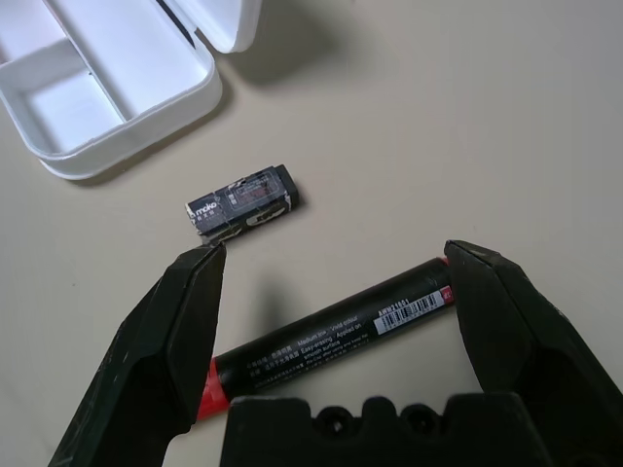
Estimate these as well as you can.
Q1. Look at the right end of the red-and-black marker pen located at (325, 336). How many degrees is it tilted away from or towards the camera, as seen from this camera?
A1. 2° away

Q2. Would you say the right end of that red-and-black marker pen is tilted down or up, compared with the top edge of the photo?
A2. up

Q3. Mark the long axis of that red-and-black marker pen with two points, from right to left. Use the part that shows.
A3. (454, 278) and (190, 396)

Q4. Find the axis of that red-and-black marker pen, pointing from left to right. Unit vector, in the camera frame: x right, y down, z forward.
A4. [0.92, -0.39, 0.11]

